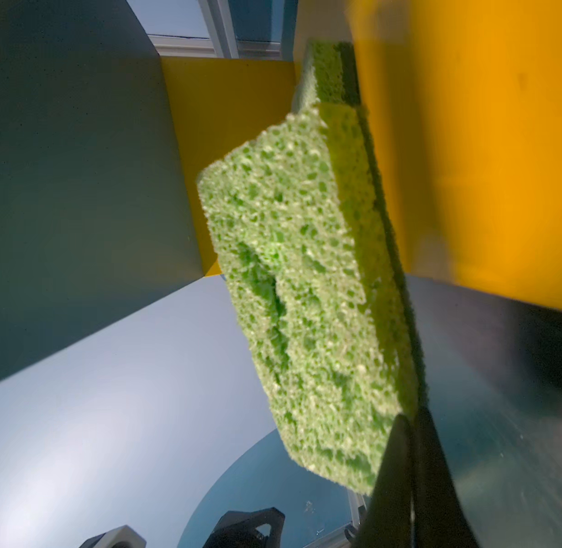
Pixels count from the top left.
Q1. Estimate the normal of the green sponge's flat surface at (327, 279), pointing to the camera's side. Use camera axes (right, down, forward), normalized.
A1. x=-0.80, y=0.29, z=-0.52

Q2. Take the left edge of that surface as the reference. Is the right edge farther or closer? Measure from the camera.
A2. closer

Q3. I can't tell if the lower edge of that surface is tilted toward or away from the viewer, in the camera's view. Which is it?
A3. away from the viewer

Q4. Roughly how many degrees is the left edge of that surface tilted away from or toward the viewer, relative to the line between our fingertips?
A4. away from the viewer by 34°

